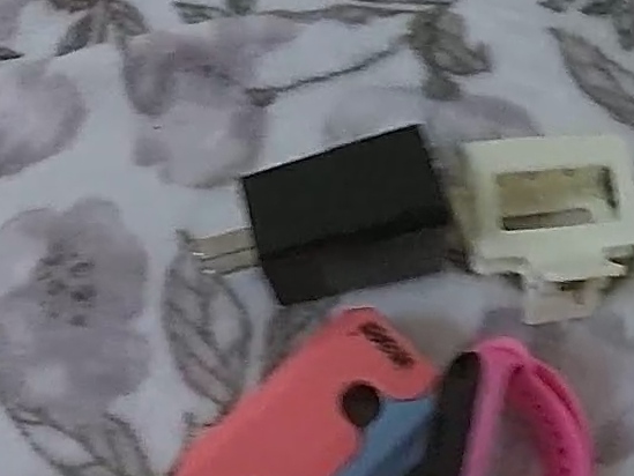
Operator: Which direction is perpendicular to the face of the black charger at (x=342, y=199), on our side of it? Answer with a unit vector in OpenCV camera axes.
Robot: [-0.14, -0.38, -0.91]
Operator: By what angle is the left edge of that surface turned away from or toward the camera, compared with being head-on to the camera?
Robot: 7° away
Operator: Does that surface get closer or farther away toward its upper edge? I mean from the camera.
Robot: farther away
